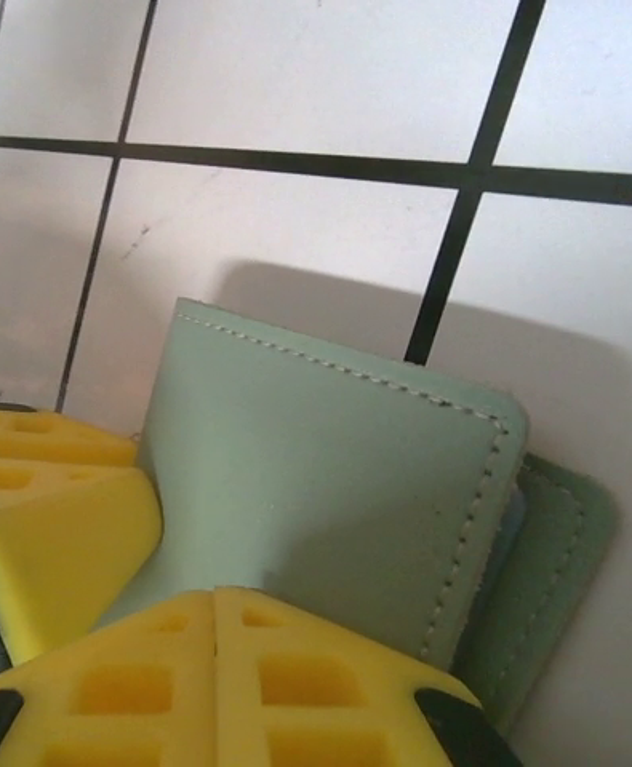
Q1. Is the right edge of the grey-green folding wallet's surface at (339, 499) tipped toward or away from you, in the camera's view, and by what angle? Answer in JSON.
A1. {"direction": "toward", "degrees": 36}

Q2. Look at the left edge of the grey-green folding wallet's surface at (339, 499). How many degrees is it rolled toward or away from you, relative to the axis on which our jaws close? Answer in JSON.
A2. {"direction": "away", "degrees": 47}

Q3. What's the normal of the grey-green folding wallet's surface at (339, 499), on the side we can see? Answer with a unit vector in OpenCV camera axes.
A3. x=-0.61, y=-0.08, z=-0.79

